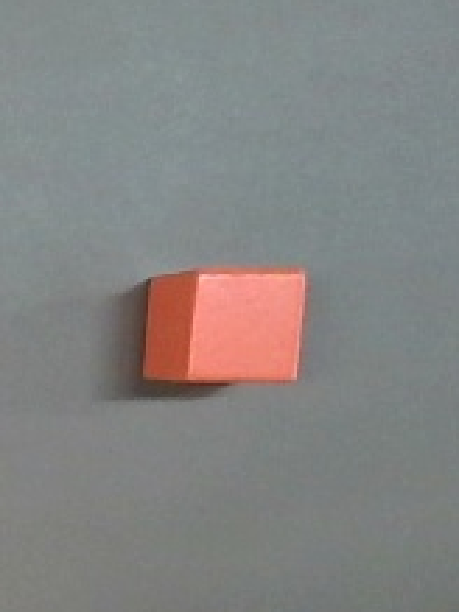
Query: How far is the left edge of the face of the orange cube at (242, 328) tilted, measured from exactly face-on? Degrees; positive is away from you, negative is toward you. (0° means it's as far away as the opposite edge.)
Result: -27
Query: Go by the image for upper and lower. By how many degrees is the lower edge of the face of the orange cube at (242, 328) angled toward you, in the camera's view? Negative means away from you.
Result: 4
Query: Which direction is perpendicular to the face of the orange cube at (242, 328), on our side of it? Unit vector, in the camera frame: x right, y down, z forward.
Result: (0.45, -0.07, -0.89)
